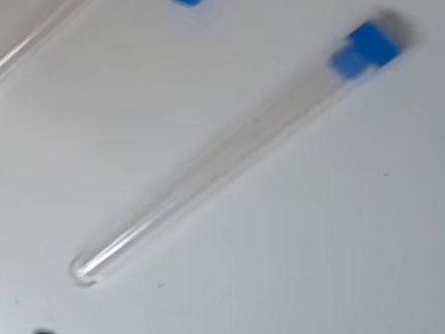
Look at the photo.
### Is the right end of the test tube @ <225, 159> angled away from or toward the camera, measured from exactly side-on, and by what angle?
toward by 5 degrees

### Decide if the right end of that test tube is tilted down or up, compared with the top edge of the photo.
up

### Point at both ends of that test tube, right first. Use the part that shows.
<397, 23> and <74, 278>

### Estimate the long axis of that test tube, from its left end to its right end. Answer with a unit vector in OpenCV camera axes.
(0.77, -0.64, -0.10)

